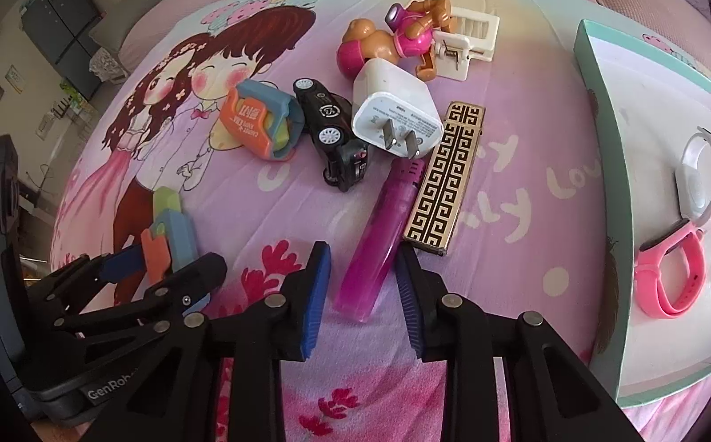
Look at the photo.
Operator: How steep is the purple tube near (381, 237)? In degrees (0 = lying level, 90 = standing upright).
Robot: 1°
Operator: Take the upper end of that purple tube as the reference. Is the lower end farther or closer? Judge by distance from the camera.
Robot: Closer
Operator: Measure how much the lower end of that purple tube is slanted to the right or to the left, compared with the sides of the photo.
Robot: Left by 22°
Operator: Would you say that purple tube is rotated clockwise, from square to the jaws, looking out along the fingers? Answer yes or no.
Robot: Yes
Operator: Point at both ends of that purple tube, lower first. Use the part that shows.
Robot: (347, 317) and (412, 156)
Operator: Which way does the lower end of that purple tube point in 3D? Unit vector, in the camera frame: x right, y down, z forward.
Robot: [-0.39, 0.90, -0.18]
